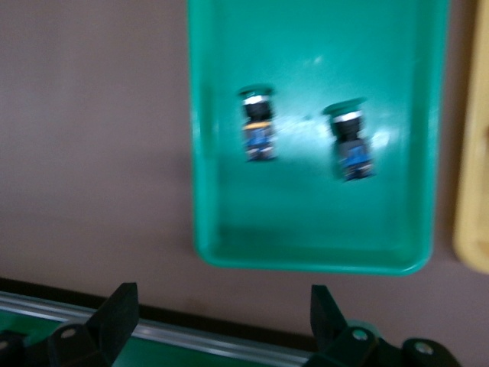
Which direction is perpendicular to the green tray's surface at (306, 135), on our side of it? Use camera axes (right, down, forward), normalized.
[-0.16, 0.13, -0.98]
